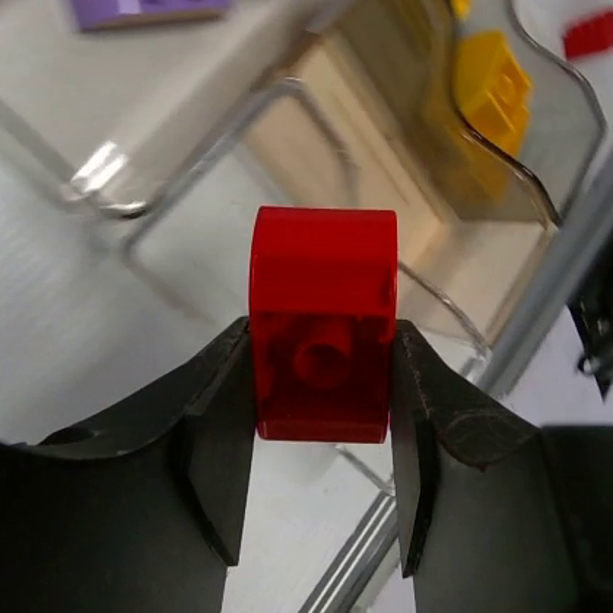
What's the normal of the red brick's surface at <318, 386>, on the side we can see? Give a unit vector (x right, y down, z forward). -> [-0.04, 0.39, -0.92]
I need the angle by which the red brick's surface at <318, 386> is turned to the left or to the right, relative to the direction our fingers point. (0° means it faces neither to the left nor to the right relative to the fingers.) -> Right by 3 deg
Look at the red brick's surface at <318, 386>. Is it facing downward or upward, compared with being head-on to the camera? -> Down
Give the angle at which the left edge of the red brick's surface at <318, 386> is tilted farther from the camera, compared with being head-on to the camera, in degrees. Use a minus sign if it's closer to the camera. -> 1
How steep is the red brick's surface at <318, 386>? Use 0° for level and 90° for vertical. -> 39 deg
